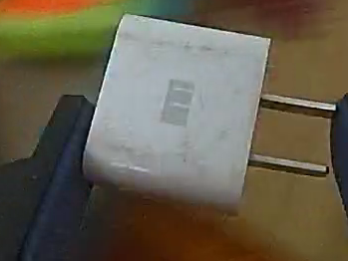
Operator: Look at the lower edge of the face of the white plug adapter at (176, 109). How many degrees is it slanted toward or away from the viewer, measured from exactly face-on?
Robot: toward by 13 deg
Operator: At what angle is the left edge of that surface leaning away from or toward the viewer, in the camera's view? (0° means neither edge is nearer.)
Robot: away by 3 deg
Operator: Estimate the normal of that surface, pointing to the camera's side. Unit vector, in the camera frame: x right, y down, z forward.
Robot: [-0.05, -0.19, -0.98]
